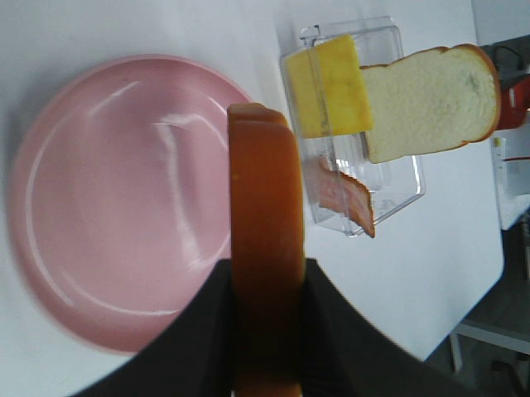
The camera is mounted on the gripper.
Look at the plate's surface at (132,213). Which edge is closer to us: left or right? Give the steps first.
Normal (right, down, forward): [0.64, 0.03, -0.77]
Result: left

